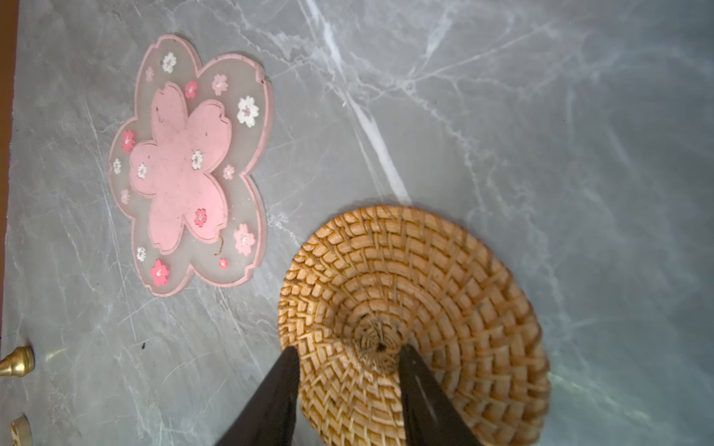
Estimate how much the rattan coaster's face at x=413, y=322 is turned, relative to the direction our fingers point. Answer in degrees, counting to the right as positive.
-26
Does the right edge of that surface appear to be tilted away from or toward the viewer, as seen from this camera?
toward the viewer
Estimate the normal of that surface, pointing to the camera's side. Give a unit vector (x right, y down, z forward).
(-0.38, 0.00, -0.93)
